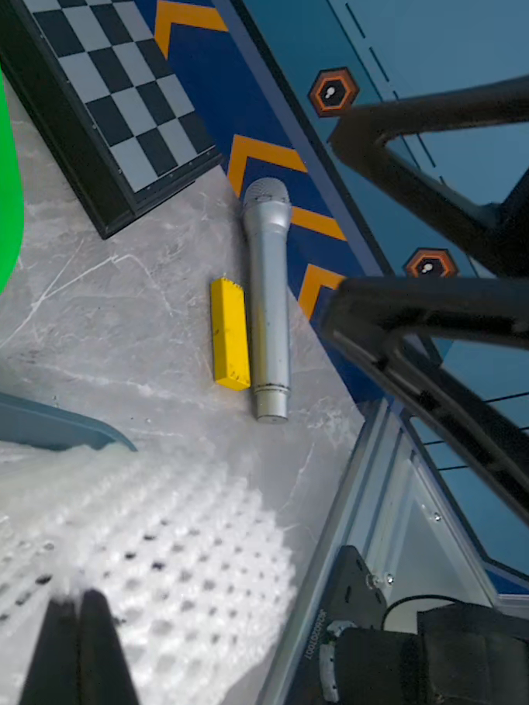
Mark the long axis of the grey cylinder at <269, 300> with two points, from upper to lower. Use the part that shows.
<266, 177> and <271, 422>
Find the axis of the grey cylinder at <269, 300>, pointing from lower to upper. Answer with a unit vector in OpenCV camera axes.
[-0.01, -0.93, 0.37]
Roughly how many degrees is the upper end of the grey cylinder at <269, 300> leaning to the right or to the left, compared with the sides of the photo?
left by 1 deg
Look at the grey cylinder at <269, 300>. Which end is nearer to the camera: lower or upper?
lower
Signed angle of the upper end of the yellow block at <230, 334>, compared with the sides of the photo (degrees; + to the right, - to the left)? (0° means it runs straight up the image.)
-4
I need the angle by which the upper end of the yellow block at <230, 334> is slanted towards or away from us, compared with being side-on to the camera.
away by 23 deg
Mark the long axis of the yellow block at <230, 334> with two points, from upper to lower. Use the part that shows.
<225, 277> and <234, 390>
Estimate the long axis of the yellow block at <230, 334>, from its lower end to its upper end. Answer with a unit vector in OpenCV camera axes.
[-0.09, -0.93, 0.35]
